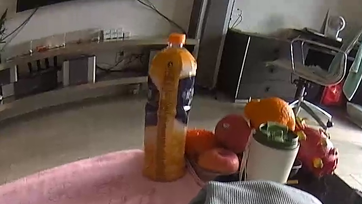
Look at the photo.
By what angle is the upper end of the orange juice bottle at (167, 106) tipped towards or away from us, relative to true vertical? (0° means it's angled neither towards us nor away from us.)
away from us by 2 degrees

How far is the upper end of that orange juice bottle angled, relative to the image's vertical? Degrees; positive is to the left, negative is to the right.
-8

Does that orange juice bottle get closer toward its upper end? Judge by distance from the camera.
yes

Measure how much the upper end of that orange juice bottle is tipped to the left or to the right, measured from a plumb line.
to the right by 3 degrees

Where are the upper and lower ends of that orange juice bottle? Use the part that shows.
(180, 33) and (159, 181)

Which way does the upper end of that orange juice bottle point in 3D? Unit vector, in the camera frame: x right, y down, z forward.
(0.12, -0.96, -0.25)

